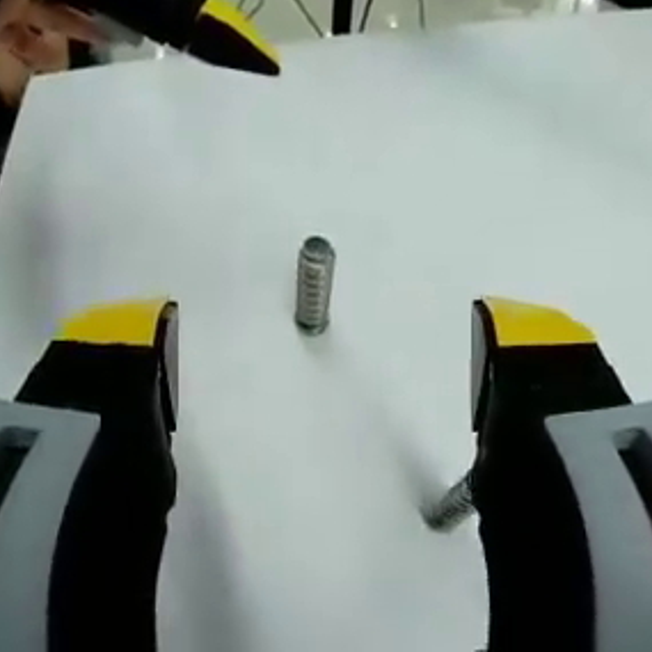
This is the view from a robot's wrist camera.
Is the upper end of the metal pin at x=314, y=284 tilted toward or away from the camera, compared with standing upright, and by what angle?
1 deg away from the camera
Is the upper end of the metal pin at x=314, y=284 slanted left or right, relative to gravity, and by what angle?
1 deg right
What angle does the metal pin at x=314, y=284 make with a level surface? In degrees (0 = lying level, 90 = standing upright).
88 deg
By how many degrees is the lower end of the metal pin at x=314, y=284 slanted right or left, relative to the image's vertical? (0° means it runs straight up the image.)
5 deg left
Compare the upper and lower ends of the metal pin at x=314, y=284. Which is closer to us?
The upper end
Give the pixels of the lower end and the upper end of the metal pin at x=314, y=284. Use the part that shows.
x=310, y=333 and x=318, y=236
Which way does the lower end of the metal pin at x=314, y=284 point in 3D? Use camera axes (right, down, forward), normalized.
x=-0.07, y=0.60, z=0.80
